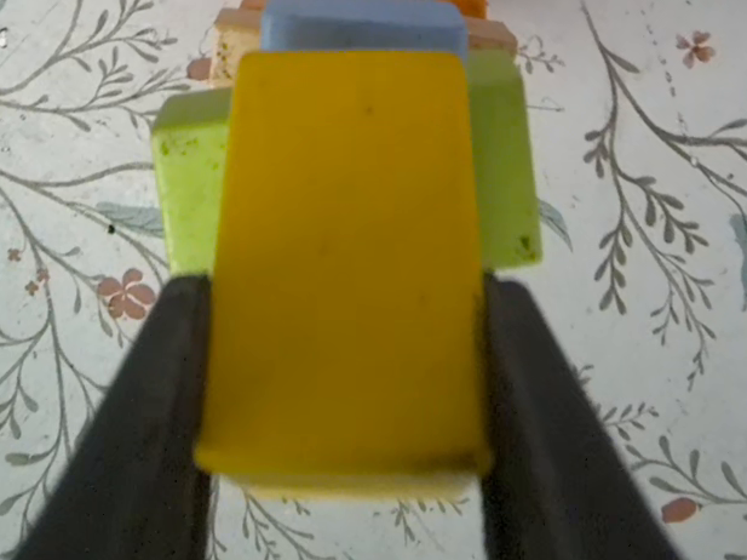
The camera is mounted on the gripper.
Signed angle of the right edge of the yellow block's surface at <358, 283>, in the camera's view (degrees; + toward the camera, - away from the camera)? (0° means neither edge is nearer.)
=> 1
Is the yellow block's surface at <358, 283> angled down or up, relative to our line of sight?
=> up
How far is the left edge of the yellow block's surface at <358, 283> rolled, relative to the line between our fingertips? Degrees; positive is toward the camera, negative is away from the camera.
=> -2
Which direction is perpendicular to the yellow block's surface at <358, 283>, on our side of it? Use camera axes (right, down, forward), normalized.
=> x=0.00, y=-0.28, z=-0.96
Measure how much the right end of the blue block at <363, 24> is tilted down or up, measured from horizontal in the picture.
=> down by 2 deg
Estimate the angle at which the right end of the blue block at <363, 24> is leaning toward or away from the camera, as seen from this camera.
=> toward by 8 deg
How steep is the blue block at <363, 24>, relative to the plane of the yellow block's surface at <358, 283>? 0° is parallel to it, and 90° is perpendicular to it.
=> 5 deg
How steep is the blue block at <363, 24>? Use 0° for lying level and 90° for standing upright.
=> 10 deg
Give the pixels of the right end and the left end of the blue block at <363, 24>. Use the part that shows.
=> <466, 27> and <261, 21>
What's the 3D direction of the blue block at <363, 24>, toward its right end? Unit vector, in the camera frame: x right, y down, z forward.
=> x=0.99, y=0.06, z=-0.11
